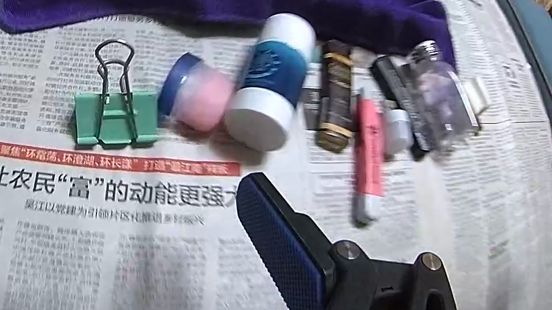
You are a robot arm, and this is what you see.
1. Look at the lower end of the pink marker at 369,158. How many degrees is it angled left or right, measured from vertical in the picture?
0°
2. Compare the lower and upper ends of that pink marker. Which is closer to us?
The lower end
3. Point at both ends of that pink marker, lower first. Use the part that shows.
366,224 and 366,91
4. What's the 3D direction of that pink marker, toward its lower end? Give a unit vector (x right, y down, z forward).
x=-0.09, y=0.91, z=-0.41
